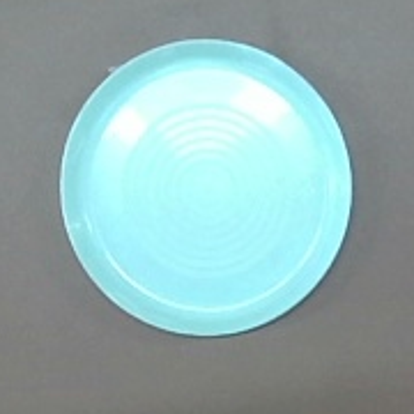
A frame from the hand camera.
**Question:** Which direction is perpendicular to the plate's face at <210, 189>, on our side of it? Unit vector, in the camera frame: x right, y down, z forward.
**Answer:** [-0.04, -0.02, -1.00]

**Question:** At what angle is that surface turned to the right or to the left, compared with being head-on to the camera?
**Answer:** left by 2°

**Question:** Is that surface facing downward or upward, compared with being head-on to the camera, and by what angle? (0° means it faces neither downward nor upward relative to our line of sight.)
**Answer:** up by 2°

